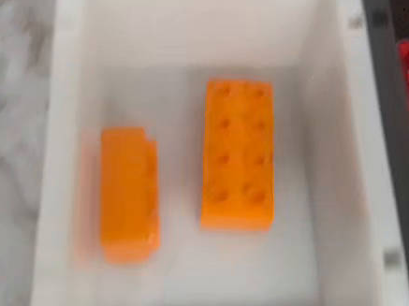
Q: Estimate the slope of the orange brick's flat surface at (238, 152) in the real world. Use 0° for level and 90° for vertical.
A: 3°
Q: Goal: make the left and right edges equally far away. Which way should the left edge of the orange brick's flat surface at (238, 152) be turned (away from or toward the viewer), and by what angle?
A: Turn it 5° away from the viewer
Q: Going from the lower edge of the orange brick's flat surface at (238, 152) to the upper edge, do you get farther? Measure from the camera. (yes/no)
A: Yes
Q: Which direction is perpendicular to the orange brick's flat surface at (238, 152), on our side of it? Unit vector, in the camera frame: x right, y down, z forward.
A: (0.03, -0.33, -0.94)
